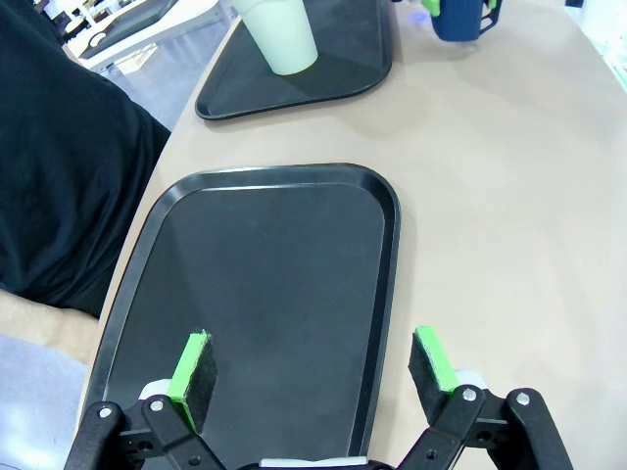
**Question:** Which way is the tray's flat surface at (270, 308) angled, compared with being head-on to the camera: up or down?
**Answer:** up

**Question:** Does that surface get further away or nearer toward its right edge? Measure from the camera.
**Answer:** nearer

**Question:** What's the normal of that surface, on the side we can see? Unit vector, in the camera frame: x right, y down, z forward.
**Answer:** [-0.29, -0.49, -0.83]

